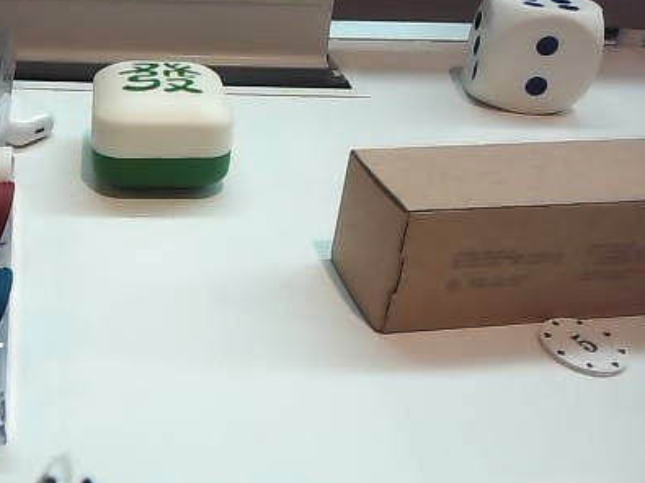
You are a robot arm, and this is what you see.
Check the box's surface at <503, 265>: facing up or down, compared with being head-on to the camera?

down

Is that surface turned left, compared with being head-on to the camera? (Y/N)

N

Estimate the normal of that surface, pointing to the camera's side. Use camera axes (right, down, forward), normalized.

x=0.34, y=0.51, z=-0.79

